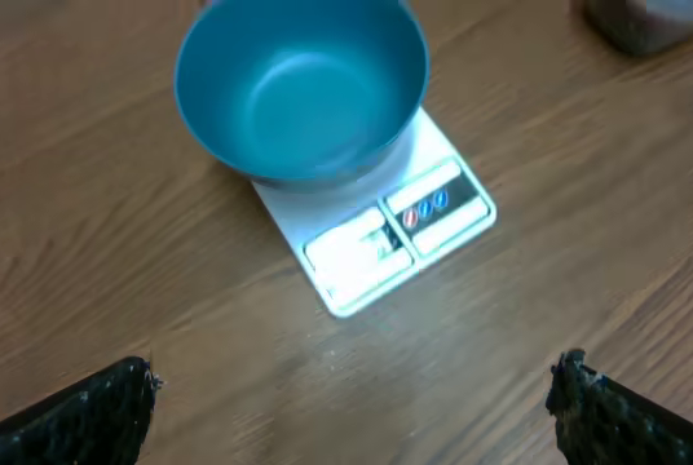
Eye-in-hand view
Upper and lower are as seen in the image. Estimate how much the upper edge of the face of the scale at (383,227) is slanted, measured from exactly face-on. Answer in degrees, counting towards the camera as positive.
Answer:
-13
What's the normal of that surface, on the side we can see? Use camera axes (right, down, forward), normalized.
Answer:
[-0.01, -0.22, -0.98]
